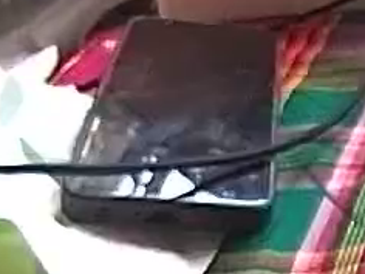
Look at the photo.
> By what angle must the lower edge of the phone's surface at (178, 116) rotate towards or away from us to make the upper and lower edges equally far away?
Turn it away from us by 64 degrees
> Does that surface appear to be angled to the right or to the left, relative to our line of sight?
To the right
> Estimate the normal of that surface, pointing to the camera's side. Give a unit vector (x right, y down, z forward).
[0.10, -0.89, -0.45]
